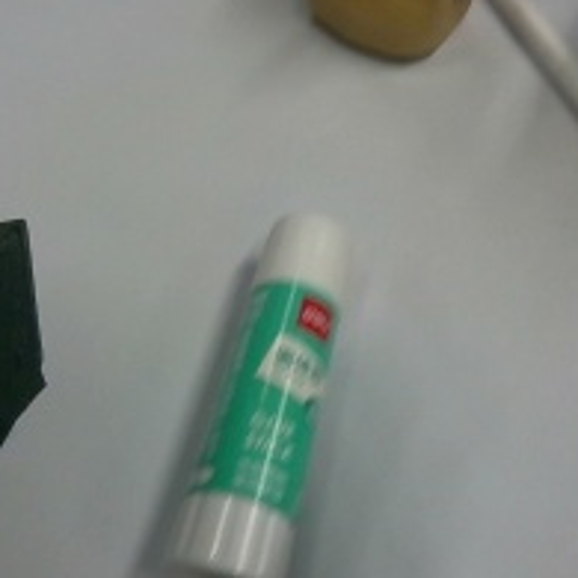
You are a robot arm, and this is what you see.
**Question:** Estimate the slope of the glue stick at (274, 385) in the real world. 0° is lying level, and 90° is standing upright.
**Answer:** 1°.

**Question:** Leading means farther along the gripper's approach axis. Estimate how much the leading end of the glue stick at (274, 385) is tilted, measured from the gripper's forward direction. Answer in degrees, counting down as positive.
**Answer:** -29

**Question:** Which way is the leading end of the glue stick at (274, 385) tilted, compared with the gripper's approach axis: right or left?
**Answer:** Right.

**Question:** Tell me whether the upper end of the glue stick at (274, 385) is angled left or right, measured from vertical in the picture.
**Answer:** Right.

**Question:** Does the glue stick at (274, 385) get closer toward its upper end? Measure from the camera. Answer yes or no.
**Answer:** No.

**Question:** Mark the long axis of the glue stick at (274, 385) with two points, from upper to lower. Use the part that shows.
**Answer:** (319, 216) and (222, 577)

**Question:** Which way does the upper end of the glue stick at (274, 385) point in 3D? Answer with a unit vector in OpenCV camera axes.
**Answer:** [0.22, -0.79, 0.58]

